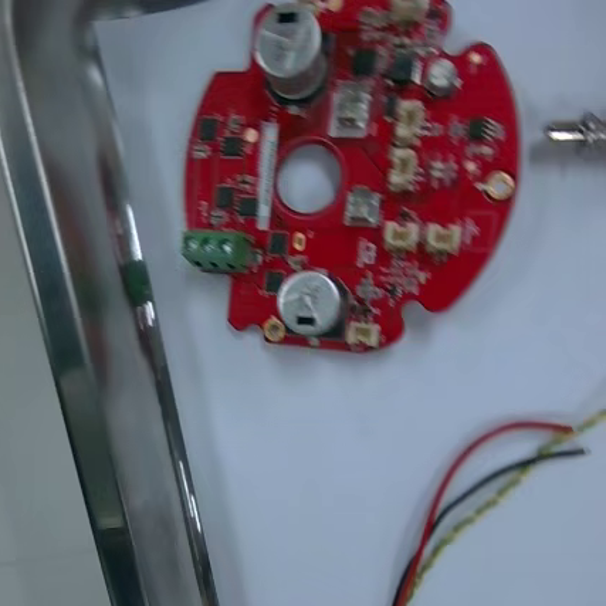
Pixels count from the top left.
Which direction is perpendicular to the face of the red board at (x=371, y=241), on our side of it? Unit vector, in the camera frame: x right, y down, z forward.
x=-0.19, y=-0.07, z=-0.98
